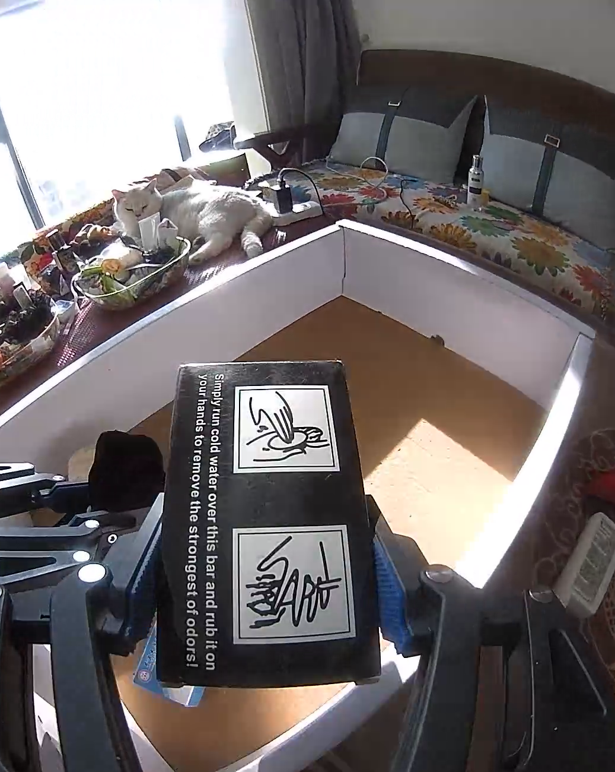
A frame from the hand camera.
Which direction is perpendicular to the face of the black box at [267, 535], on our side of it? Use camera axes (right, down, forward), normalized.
x=0.11, y=-0.59, z=-0.80
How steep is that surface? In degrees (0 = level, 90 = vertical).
11°
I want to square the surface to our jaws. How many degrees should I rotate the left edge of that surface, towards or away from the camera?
0°
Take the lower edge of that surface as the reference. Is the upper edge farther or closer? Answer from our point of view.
Farther
